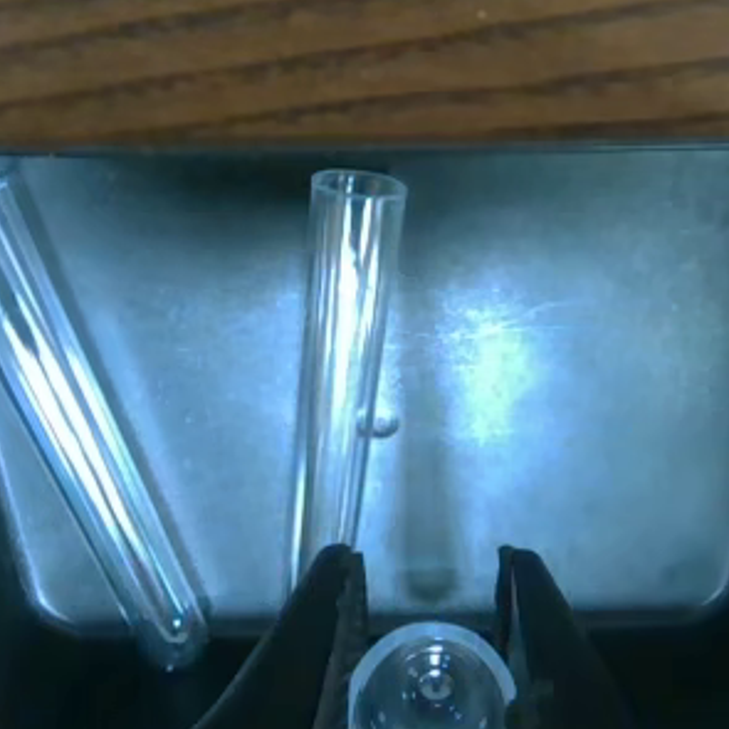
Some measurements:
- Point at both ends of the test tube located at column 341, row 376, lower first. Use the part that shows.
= column 318, row 586 and column 364, row 171
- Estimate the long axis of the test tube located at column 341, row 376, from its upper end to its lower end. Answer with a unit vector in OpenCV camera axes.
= x=-0.11, y=0.90, z=0.43
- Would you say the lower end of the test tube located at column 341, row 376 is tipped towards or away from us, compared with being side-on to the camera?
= away from us
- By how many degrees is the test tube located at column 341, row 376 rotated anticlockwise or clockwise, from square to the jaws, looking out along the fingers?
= 7 deg clockwise
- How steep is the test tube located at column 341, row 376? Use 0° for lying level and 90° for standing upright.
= 1 deg
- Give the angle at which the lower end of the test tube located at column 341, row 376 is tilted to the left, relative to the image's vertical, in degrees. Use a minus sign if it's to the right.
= 6
